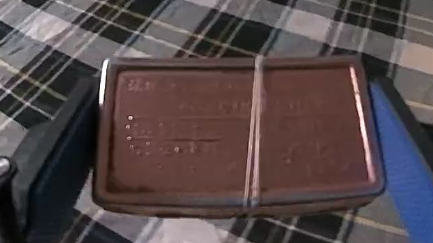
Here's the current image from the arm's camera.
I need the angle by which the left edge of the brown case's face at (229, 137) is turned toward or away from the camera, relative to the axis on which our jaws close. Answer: toward by 1°
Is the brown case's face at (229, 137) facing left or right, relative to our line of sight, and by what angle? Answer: right by 2°
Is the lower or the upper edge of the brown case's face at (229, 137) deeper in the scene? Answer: upper
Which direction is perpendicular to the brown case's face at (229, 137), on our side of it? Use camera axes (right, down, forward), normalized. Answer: (0.00, -0.32, -0.95)
